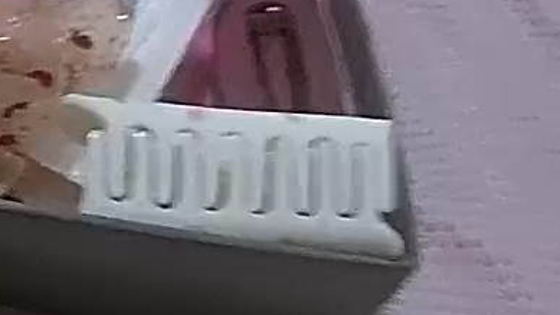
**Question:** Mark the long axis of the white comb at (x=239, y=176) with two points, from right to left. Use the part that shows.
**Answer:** (x=410, y=199) and (x=65, y=155)

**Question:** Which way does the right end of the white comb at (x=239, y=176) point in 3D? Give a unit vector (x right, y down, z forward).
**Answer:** x=0.95, y=0.11, z=0.30

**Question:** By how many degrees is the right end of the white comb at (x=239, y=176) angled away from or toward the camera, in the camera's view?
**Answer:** 16° away

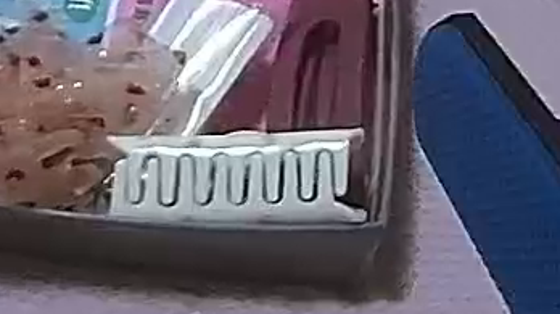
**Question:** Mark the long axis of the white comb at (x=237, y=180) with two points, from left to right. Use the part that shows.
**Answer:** (x=111, y=180) and (x=364, y=174)

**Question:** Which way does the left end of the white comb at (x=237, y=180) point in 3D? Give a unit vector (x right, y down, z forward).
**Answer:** x=-0.99, y=0.02, z=0.11

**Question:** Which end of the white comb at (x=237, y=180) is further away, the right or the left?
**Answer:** left

